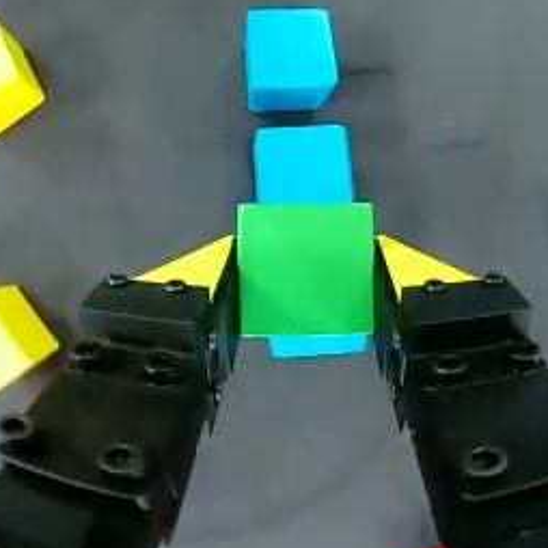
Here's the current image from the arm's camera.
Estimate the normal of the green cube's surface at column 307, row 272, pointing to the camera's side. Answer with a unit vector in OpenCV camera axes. (-0.03, 0.06, -1.00)
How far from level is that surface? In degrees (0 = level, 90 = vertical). 5 degrees
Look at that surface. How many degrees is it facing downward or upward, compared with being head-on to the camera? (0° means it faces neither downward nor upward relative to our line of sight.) 3 degrees downward
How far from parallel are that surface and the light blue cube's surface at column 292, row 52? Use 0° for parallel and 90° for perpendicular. 4 degrees
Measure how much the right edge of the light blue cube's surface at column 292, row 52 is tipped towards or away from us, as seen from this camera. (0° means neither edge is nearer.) 5 degrees away from us
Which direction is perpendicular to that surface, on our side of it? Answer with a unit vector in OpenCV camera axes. (0.03, 0.07, -1.00)
